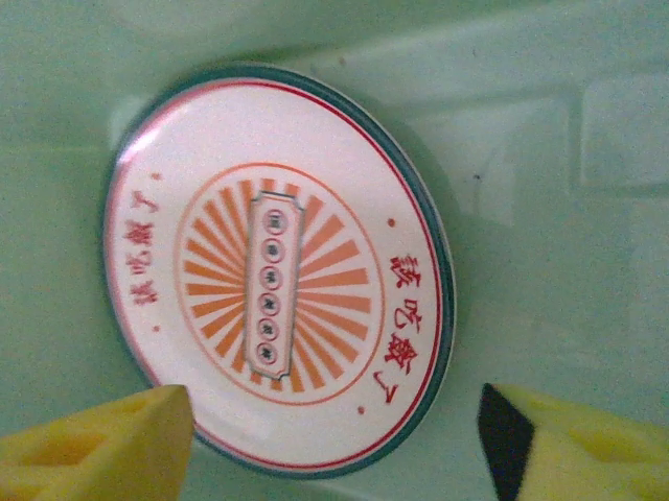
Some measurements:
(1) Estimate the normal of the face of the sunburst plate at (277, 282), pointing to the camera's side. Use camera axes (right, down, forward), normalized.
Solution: [-0.41, 0.21, -0.89]
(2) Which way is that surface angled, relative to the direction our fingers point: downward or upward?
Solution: Up
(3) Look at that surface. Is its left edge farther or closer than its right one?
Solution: Farther
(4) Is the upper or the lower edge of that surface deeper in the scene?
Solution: Lower
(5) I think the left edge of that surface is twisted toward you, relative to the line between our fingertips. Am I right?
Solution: No
